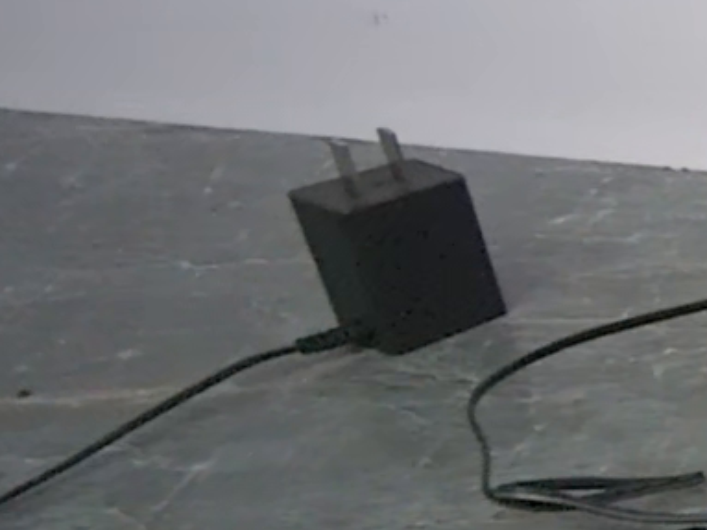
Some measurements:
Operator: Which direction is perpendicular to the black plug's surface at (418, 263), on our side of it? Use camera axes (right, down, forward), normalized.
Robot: x=0.40, y=0.28, z=-0.87
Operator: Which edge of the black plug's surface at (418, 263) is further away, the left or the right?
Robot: right
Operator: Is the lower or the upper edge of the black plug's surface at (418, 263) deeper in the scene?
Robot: lower
